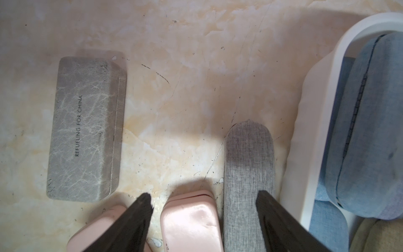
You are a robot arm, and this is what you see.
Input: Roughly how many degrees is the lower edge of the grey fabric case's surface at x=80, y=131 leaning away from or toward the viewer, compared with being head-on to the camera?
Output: 2° toward
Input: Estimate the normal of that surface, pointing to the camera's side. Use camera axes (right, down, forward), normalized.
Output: [-0.03, -0.06, -1.00]
